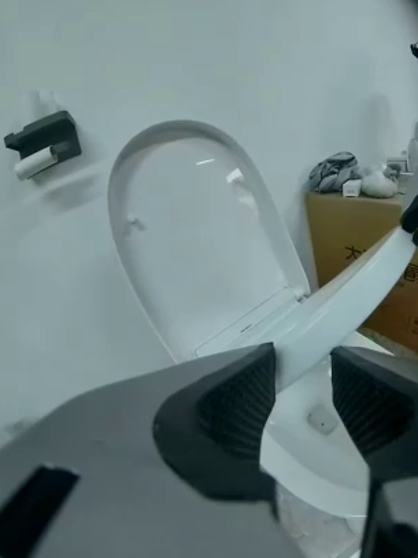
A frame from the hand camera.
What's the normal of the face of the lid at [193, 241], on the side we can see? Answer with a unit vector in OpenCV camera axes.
[0.27, 0.20, -0.94]

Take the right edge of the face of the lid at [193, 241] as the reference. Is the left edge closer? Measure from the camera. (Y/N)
Y

